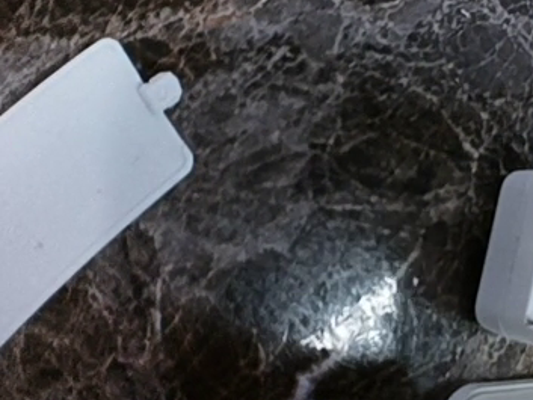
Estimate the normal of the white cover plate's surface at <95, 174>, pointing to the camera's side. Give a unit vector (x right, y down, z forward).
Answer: x=0.29, y=0.10, z=-0.95
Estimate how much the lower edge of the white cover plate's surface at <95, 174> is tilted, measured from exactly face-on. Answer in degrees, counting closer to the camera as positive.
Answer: -3
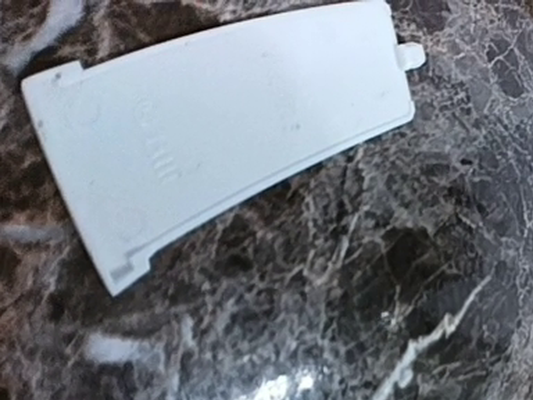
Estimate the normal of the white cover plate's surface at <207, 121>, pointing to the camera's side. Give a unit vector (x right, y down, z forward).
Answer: x=0.54, y=-0.04, z=-0.84
